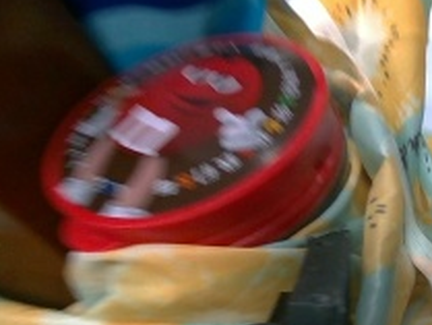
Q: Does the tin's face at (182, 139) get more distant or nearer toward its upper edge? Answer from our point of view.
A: more distant
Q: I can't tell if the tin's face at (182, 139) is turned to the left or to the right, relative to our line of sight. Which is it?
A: left
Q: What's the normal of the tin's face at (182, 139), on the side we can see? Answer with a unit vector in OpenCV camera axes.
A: x=-0.42, y=-0.65, z=-0.63
